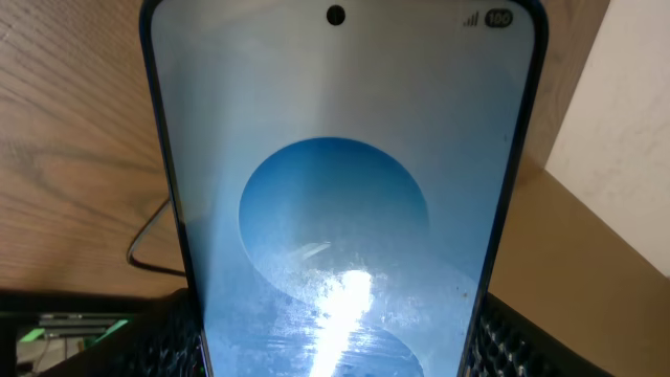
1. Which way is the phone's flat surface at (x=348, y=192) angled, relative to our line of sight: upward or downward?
Down.
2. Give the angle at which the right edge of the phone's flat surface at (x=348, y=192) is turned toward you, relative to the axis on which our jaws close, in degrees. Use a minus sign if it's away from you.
2
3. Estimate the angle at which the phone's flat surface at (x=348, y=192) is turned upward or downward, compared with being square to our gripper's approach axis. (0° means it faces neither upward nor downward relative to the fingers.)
3° up.
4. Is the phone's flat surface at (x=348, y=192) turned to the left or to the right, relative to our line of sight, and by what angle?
1° left.
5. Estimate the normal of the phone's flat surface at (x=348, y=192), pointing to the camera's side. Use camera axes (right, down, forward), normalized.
x=-0.05, y=0.39, z=-0.92
